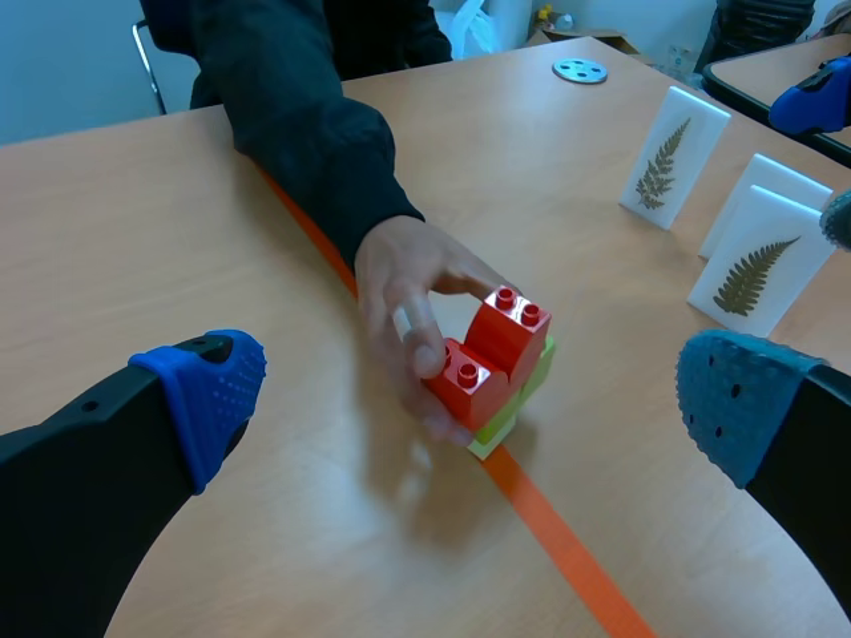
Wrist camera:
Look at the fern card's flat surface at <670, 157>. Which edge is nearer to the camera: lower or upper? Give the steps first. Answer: Normal (right, down, forward): x=-0.65, y=0.51, z=-0.57
Result: the upper edge
